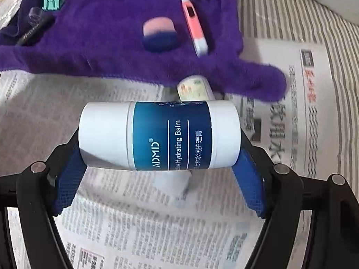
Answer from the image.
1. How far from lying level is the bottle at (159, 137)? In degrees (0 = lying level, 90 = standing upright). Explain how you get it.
Ends: left (79, 135); right (240, 133)
Axis, right to left (right, down, forward): [-1.00, 0.03, -0.08]
Up: [-0.09, -0.27, -0.96]
Result: 9 degrees
